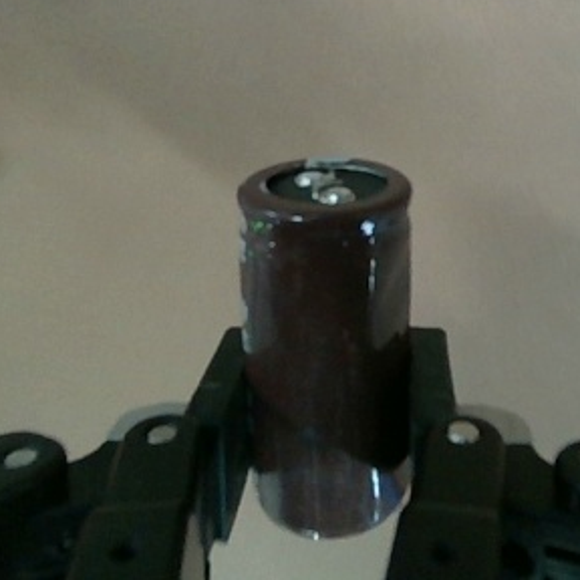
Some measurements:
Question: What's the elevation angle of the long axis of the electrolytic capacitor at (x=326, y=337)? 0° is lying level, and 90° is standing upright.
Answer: 3°

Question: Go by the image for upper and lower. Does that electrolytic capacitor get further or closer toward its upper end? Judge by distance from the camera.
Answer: closer

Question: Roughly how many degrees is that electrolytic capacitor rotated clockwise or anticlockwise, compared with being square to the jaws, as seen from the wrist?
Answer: clockwise by 2°

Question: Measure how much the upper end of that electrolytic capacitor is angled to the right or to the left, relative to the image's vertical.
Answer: 0°

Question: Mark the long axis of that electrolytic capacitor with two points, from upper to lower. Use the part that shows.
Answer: (x=326, y=159) and (x=326, y=538)

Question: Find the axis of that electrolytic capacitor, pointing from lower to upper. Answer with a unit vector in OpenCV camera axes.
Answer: [-0.02, -0.90, -0.44]

